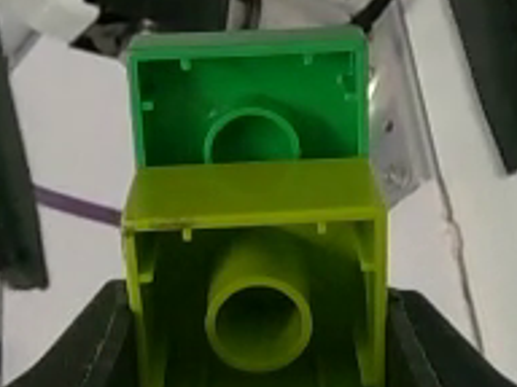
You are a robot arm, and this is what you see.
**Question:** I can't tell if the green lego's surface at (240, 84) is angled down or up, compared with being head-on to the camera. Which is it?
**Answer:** down

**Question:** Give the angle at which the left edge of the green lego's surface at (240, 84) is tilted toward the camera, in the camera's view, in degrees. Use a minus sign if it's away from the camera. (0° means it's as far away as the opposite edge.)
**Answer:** -3

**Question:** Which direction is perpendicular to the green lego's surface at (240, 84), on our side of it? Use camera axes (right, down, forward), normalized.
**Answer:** [-0.03, 0.38, -0.93]

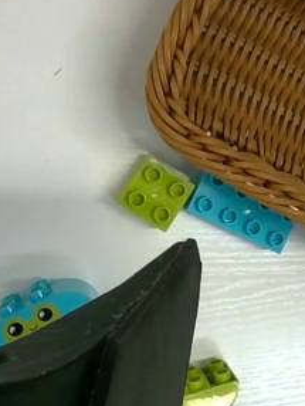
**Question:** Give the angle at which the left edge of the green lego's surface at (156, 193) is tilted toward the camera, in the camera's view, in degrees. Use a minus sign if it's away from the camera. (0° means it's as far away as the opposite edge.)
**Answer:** 3

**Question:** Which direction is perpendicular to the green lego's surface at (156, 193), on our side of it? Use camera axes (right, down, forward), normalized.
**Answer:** [0.04, 0.08, -1.00]

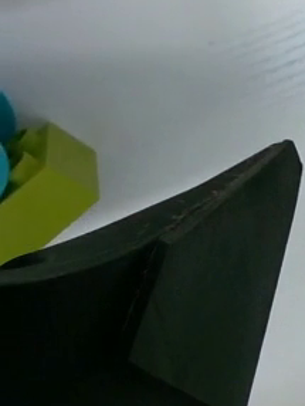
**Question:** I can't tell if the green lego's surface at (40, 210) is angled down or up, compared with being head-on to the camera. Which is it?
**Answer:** down

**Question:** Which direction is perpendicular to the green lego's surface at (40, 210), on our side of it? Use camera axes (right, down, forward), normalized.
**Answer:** [0.17, 0.52, -0.84]

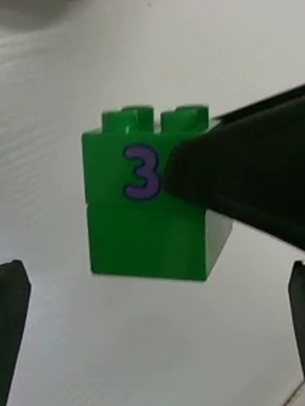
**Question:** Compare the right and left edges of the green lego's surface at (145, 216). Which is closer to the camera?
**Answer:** right

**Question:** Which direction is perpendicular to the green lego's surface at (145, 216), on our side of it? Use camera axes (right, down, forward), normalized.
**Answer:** [-0.27, 0.31, -0.91]

